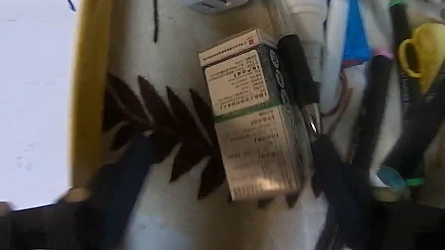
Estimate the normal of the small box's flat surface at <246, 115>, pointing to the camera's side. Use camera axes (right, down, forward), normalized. (-0.44, 0.08, -0.90)
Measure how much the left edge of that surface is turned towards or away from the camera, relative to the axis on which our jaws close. 25 deg away
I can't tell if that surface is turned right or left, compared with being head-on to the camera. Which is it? Left
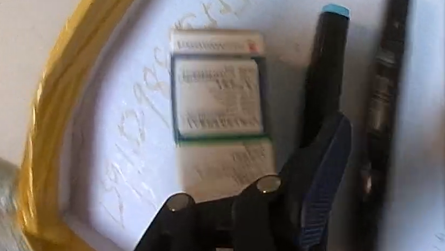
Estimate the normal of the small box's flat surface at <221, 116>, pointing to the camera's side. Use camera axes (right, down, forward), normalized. (0.03, -0.01, -1.00)
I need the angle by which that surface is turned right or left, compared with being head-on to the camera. 2 deg right
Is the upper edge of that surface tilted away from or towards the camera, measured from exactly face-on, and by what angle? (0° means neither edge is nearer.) 2 deg away
